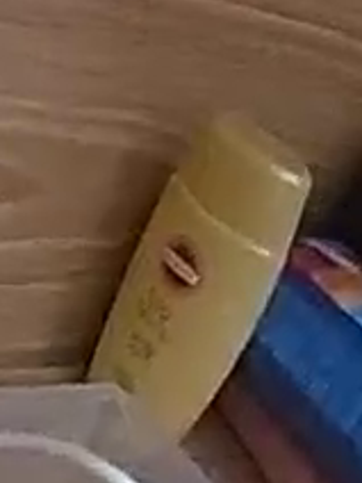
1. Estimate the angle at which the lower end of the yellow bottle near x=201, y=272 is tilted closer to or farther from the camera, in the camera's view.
19° farther
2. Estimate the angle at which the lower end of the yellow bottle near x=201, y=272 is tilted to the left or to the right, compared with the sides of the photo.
26° left
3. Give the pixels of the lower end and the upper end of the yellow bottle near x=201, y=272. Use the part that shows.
x=131, y=412 and x=267, y=131
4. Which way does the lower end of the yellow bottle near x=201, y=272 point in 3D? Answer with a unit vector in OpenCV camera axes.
[-0.43, 0.85, 0.32]
